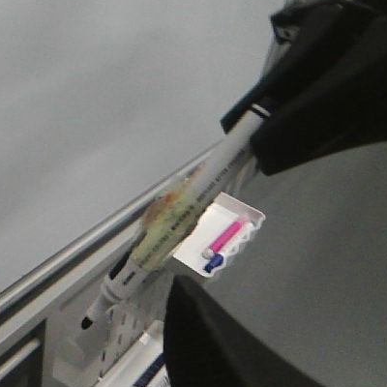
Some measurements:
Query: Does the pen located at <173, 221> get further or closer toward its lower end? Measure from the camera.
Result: Further
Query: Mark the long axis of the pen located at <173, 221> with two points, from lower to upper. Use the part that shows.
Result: <83, 328> and <267, 110>
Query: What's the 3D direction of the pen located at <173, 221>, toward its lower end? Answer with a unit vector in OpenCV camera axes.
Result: [-0.63, 0.77, 0.08]
